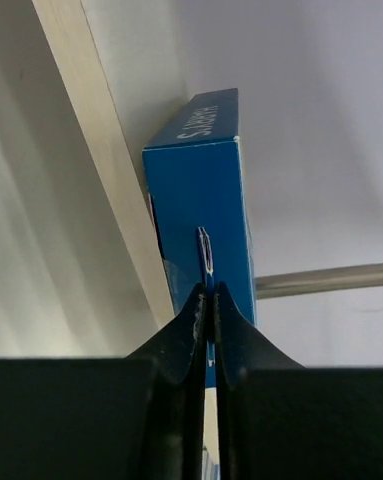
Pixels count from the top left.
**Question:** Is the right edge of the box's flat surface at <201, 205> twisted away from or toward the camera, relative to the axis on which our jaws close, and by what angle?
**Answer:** 0°

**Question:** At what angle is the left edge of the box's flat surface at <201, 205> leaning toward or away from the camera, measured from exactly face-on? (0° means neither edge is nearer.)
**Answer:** Away by 2°

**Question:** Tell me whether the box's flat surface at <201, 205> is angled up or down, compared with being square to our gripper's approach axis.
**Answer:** Up

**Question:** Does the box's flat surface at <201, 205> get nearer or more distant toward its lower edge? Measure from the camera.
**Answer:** More distant

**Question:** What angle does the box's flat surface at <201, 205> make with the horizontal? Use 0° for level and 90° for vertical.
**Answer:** 86°

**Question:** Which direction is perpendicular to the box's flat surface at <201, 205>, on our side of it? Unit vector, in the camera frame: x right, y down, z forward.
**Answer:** x=-0.06, y=0.42, z=-0.90

